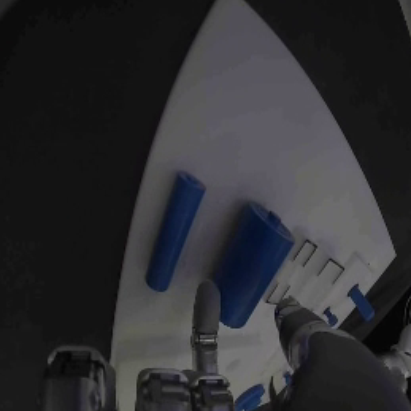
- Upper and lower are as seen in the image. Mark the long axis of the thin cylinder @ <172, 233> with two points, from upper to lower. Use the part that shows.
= <193, 176> and <155, 290>
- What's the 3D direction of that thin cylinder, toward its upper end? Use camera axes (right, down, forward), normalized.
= [0.43, -0.85, -0.31]
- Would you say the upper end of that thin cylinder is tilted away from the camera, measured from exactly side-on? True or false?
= False
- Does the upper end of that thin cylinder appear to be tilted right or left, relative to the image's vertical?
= Right
